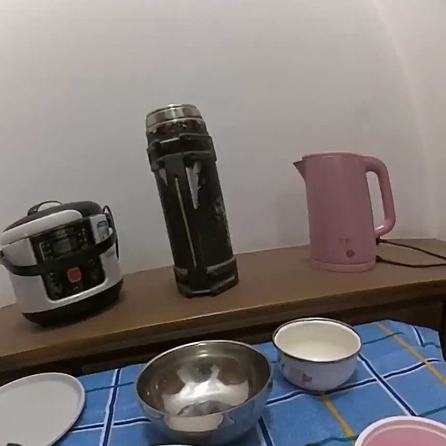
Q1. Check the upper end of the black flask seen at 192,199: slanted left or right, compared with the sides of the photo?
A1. left

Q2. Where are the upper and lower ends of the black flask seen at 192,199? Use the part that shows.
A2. 169,105 and 210,295

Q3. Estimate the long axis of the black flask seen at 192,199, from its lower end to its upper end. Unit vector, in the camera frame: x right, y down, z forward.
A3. x=-0.16, y=-0.98, z=-0.07

